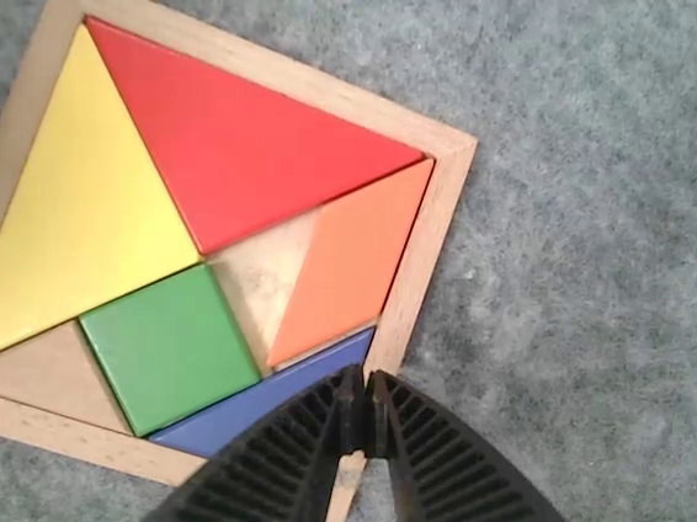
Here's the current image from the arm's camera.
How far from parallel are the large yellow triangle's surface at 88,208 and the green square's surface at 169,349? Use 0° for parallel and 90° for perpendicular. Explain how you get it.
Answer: Normal (right, down, forward): [0.05, -0.06, -1.00]
Other normal: [0.05, -0.05, -1.00]
Result: 1 degree
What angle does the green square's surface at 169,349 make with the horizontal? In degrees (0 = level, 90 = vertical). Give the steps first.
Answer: Normal (right, down, forward): [0.05, -0.05, -1.00]
Up: [0.11, -0.06, -0.99]
Result: 3 degrees
